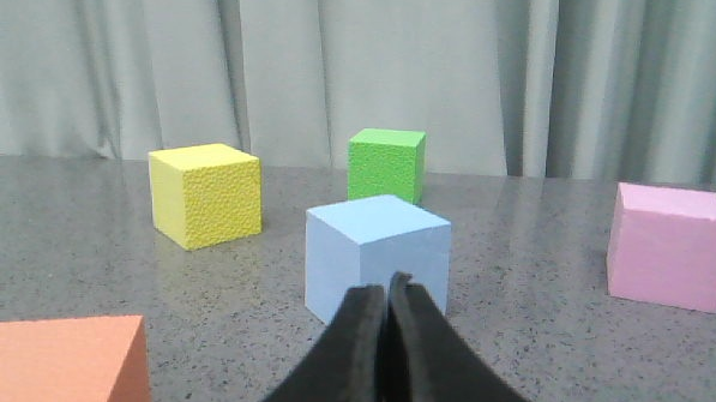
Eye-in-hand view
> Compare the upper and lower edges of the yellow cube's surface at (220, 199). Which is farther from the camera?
the lower edge
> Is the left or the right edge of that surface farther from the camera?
the right edge
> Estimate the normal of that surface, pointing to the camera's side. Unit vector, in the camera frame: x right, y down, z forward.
x=0.63, y=0.26, z=-0.73
